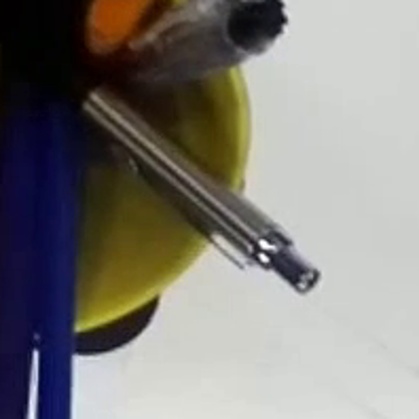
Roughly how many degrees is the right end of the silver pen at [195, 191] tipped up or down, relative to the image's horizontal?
down by 40°
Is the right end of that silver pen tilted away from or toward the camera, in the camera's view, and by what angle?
toward by 23°
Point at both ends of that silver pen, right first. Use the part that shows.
[312, 288] and [82, 97]
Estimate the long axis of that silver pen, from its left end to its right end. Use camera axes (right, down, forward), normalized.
x=0.70, y=0.60, z=-0.37
